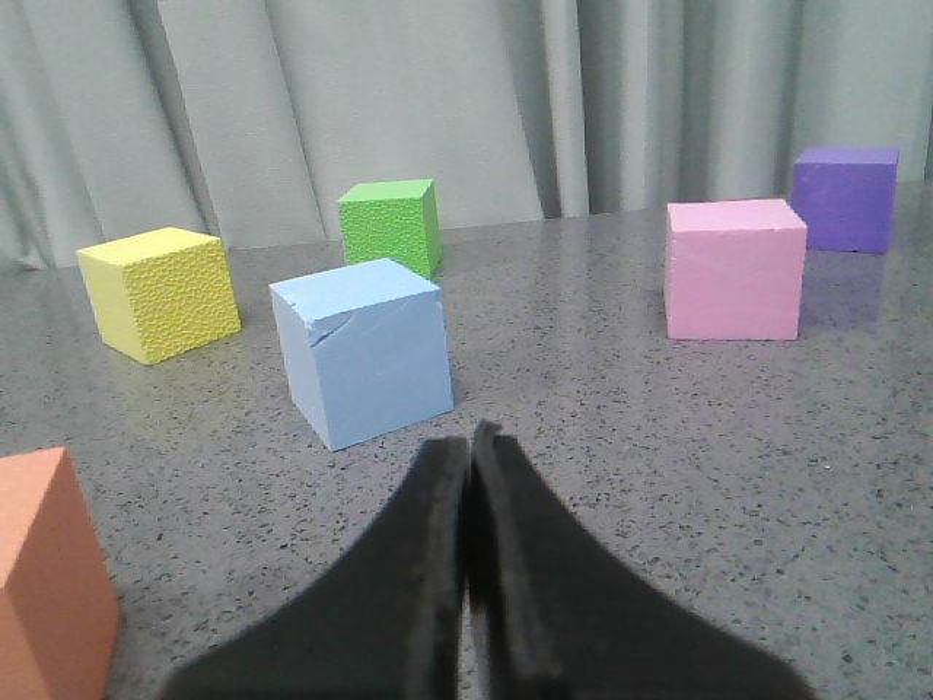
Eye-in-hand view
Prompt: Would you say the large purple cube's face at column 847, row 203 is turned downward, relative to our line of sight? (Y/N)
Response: Y

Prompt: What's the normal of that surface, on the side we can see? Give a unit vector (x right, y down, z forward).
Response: [-0.52, 0.39, -0.76]

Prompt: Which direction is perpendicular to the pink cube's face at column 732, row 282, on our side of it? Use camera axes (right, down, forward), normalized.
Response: [-0.23, 0.43, -0.87]

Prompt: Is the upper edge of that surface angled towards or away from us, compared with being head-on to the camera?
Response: Towards.

